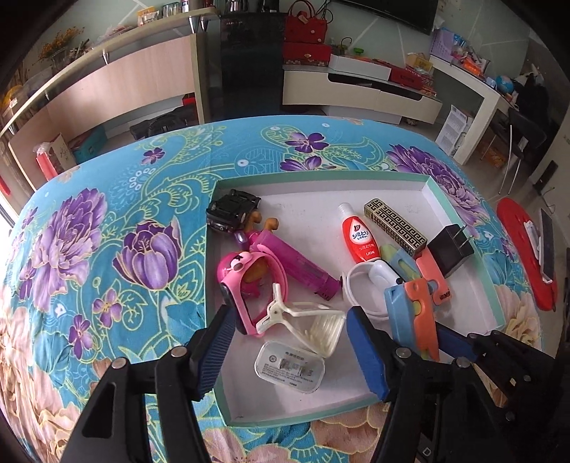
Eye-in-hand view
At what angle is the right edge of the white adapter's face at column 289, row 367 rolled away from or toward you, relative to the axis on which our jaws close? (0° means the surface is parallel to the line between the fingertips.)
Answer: Away by 2°.
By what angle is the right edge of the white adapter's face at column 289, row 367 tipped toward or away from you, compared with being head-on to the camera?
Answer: Away by 3°.
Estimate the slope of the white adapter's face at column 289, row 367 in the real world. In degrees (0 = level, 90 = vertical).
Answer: 2°.
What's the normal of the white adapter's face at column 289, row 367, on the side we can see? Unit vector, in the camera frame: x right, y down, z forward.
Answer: (0.04, -0.55, -0.83)
